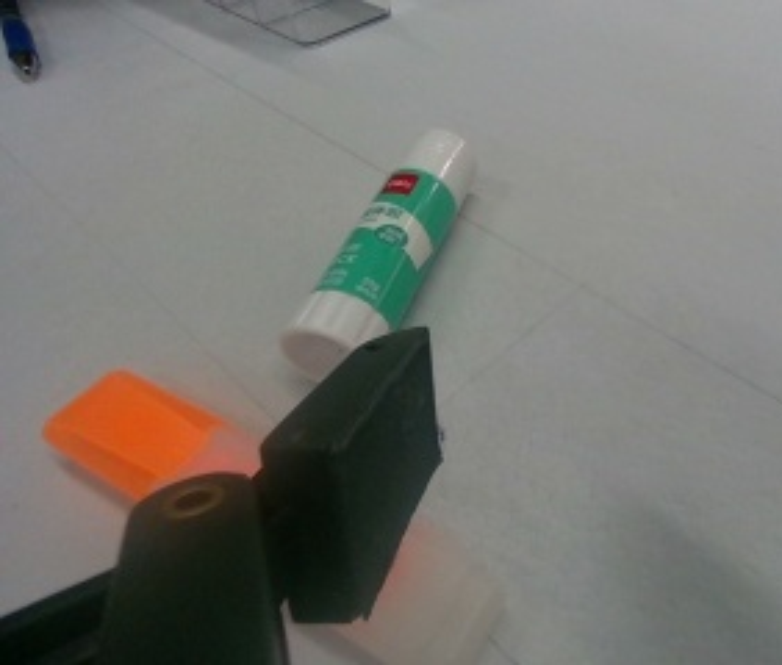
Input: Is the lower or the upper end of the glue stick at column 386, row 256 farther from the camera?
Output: upper
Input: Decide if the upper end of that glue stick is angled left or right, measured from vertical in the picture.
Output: right
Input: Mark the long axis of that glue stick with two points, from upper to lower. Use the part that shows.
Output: column 463, row 140 and column 306, row 375
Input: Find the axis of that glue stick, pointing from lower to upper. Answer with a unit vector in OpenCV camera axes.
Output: [0.40, -0.72, 0.56]
